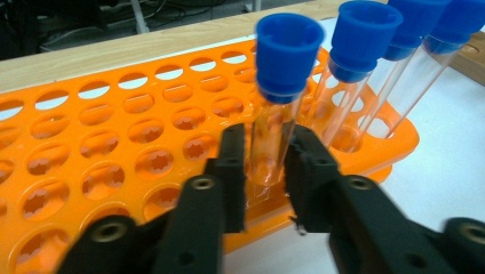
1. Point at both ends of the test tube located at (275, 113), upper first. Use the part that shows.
(296, 14) and (256, 205)
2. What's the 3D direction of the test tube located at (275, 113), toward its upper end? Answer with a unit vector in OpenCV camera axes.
(0.04, -0.61, -0.79)
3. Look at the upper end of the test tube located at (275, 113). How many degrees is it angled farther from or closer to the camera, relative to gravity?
Closer by 2 degrees
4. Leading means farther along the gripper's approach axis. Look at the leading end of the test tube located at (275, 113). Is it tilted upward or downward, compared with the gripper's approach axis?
Down
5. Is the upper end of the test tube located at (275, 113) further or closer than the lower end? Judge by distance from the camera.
Closer
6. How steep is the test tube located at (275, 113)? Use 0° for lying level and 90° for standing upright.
87 degrees
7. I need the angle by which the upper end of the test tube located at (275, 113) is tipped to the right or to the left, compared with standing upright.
Right by 2 degrees
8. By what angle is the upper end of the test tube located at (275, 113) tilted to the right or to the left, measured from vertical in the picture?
Right by 12 degrees
